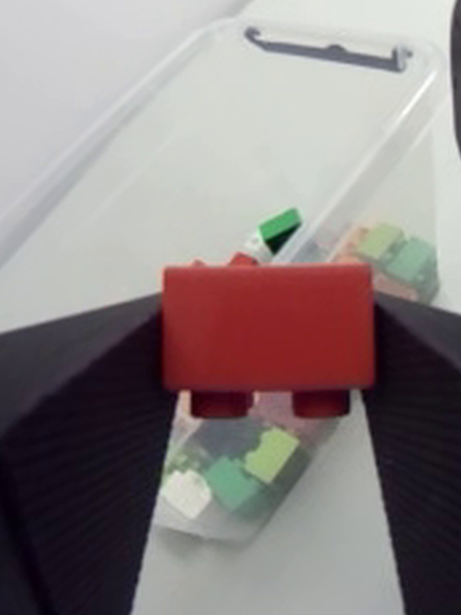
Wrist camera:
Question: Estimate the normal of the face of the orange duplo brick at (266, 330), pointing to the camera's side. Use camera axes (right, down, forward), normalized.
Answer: [-0.06, 0.05, -1.00]

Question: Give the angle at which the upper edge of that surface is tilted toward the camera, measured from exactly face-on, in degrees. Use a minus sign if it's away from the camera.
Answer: 5

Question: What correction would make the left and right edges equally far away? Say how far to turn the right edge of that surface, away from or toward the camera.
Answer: 0°

